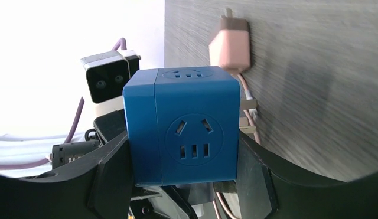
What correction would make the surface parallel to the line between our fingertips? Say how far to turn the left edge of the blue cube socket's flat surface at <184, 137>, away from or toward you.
turn it 4° away from me
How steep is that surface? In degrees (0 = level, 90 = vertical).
79°
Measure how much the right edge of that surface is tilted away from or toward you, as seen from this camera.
3° away
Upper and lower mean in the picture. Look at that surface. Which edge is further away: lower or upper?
lower
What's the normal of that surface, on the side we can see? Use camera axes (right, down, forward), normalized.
x=0.06, y=0.31, z=-0.95
